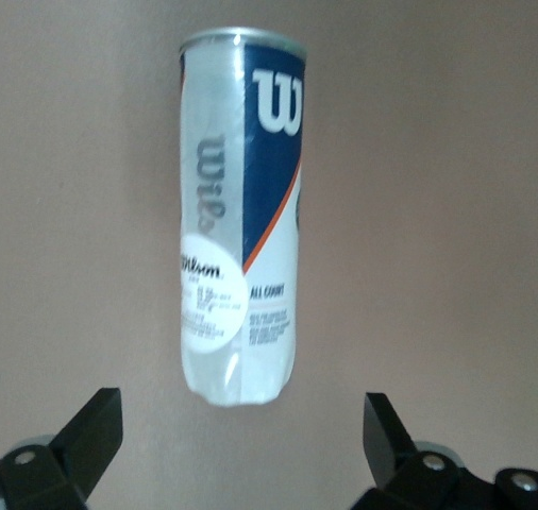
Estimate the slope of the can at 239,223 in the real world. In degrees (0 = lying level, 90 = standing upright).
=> 0 degrees
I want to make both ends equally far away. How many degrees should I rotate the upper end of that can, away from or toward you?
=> Turn it away from me by 5 degrees
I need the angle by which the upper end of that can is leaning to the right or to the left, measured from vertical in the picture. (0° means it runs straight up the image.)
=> Left by 1 degree
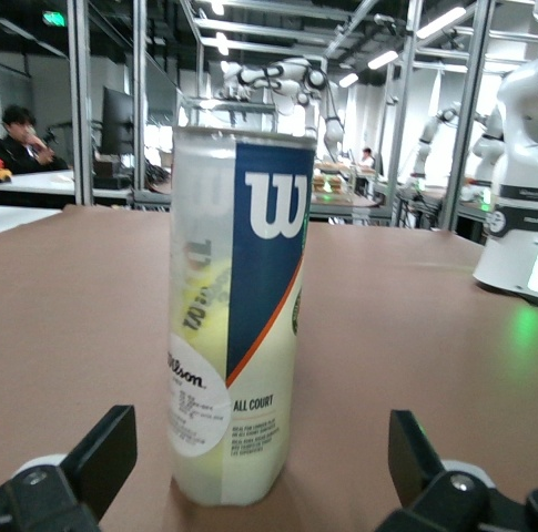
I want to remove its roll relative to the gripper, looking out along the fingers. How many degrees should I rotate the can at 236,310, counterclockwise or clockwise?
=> Turn it CCW by 8 degrees
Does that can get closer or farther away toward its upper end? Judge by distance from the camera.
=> Closer
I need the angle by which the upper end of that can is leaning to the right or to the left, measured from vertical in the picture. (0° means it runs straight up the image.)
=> Right by 5 degrees
